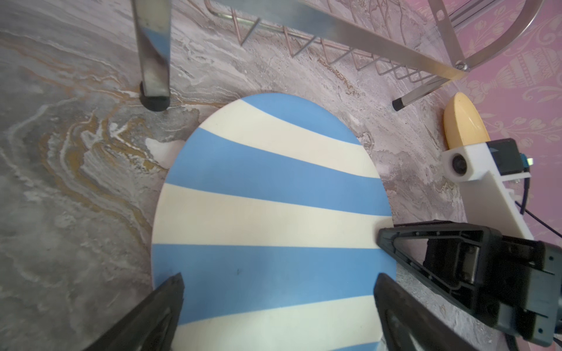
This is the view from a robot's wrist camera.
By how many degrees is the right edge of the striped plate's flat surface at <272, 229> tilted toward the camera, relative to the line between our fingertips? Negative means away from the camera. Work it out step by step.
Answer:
Normal (right, down, forward): x=0.51, y=-0.22, z=-0.83
Line between the fingertips: x=1.00, y=0.00, z=0.02
Result: -29
